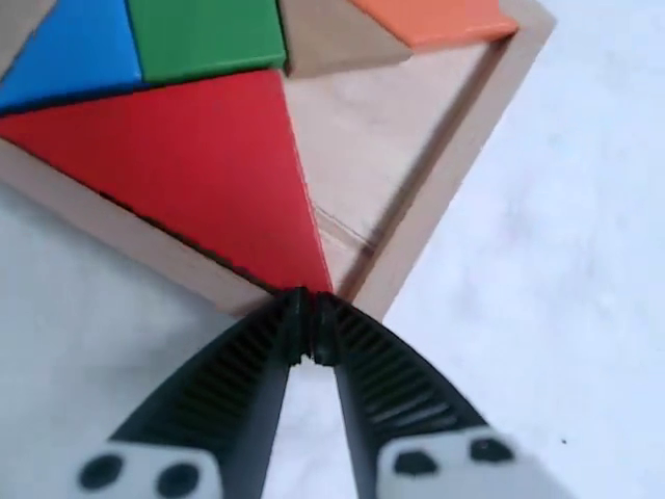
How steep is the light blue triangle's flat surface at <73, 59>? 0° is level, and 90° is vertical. 2 degrees
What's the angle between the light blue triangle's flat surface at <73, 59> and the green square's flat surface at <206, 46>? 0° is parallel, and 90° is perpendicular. 1 degree
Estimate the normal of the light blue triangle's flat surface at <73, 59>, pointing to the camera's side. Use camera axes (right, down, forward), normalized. x=0.22, y=-0.04, z=-0.97
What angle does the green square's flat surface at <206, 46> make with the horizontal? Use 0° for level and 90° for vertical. 1 degree
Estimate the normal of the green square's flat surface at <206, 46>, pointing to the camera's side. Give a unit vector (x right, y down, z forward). x=0.21, y=-0.05, z=-0.98
